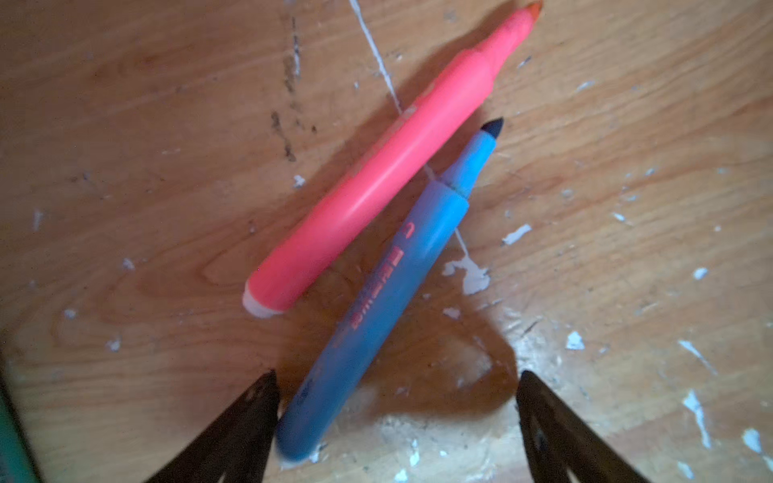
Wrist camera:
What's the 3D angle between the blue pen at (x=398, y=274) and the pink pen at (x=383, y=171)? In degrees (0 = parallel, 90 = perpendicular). 12°.
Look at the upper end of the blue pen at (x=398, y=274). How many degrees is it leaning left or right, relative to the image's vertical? 32° right.
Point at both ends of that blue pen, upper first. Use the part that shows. (x=497, y=116) and (x=284, y=458)
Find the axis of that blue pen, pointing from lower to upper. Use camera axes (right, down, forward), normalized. (0.56, -0.83, 0.02)
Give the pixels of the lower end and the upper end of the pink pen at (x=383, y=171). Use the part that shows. (x=253, y=315) and (x=539, y=0)
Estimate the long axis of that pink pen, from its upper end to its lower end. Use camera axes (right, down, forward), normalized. (-0.70, 0.71, 0.08)
